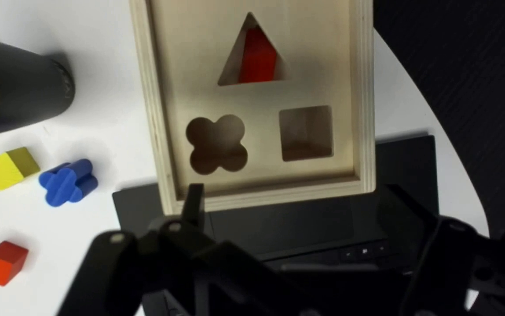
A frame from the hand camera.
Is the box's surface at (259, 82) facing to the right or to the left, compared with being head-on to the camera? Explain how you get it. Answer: Normal (right, down, forward): x=0.13, y=0.20, z=-0.97
Result: To the right
